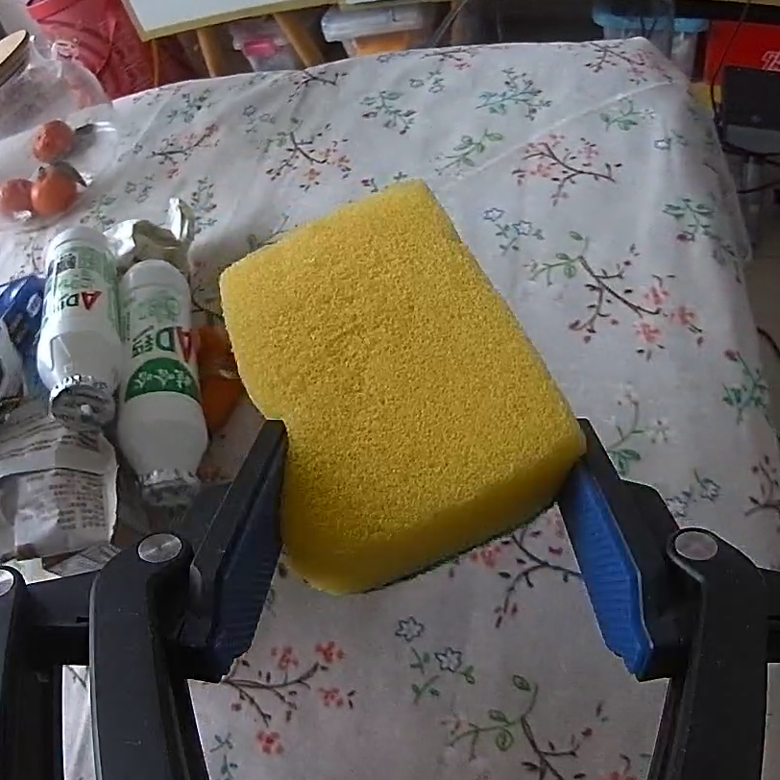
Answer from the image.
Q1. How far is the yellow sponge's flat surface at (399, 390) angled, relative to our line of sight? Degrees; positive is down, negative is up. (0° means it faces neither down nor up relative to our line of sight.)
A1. -32

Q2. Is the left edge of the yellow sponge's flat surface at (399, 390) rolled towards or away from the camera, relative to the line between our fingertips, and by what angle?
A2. 12° away

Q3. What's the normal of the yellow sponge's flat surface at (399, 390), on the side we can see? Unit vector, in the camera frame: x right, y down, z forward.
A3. (-0.25, -0.51, -0.82)

